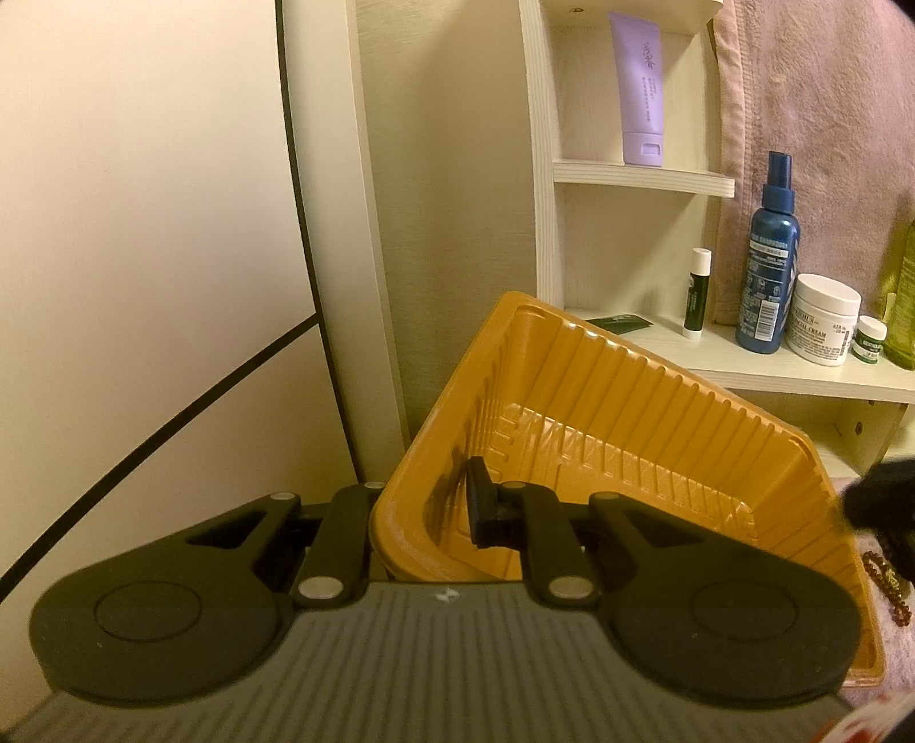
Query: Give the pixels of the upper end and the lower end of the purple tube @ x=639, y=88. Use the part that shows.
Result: x=632, y=13 and x=641, y=165
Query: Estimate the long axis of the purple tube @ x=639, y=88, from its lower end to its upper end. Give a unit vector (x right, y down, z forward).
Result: (-0.04, -0.90, -0.44)
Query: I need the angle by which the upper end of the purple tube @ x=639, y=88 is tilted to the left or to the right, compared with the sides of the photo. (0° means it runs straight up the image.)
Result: 4° left
